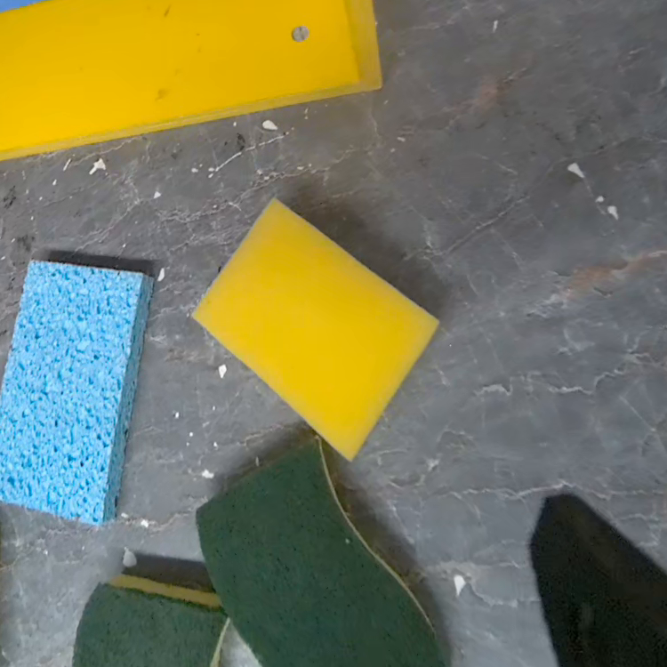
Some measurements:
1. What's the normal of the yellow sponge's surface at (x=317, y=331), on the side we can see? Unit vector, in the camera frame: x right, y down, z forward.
x=-0.13, y=-0.07, z=-0.99
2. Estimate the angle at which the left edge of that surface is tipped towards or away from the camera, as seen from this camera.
9 degrees away
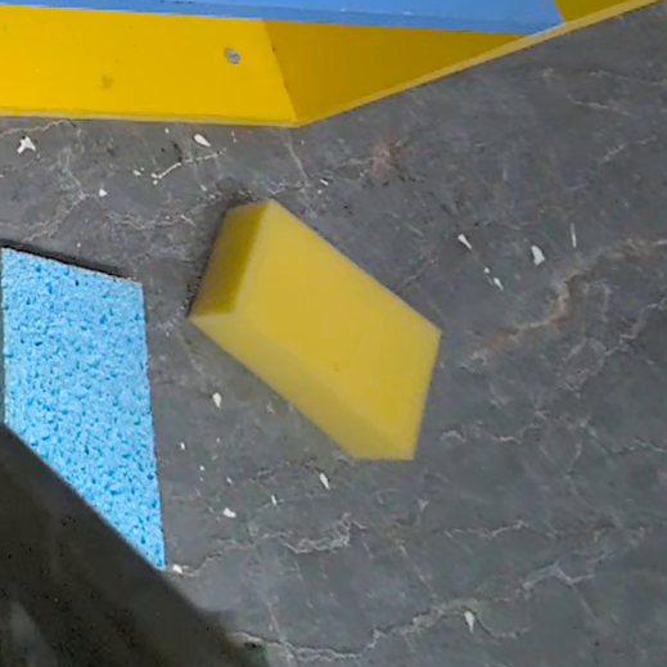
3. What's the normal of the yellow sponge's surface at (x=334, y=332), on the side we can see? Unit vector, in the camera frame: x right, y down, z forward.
x=0.72, y=-0.18, z=-0.67
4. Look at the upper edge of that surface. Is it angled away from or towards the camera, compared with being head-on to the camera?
Away
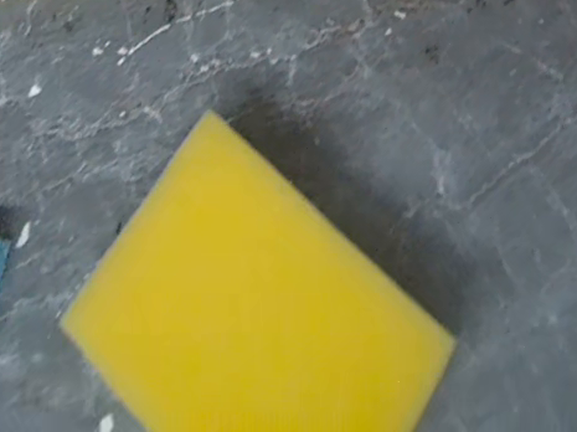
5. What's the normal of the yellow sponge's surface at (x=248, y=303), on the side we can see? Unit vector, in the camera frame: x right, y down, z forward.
x=-0.18, y=-0.12, z=-0.98
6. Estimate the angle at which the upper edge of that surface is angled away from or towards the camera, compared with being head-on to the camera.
3 degrees away
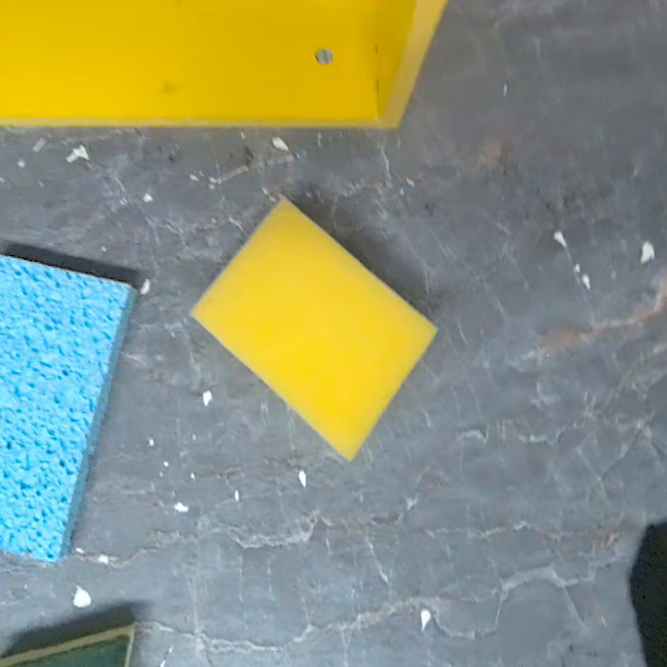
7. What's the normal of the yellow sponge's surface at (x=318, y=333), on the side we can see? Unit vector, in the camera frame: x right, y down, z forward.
x=0.06, y=-0.11, z=-0.99
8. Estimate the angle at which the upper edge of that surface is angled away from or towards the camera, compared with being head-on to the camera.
6 degrees away
